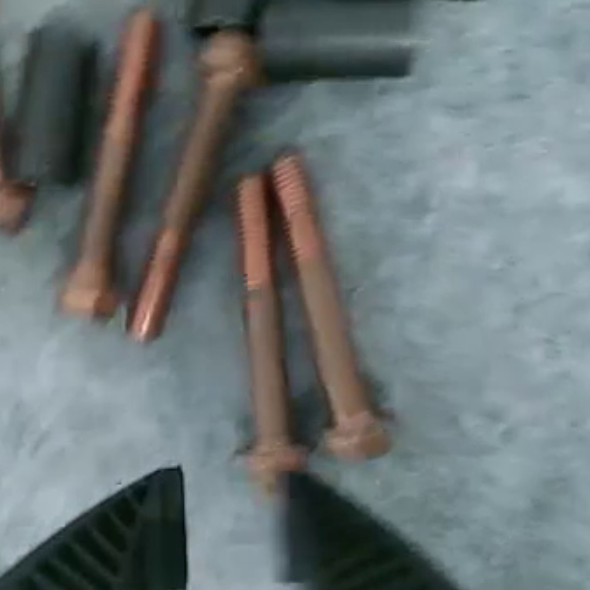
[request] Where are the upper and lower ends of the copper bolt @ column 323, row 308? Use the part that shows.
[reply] column 285, row 155 and column 362, row 460
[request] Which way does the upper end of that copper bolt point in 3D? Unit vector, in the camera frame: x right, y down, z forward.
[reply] [-0.25, -0.96, 0.11]
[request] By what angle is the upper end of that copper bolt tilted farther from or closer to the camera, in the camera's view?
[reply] farther from the camera by 5°
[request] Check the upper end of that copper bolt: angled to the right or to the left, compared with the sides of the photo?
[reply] to the left
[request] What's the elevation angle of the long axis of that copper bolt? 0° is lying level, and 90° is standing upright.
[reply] 6°
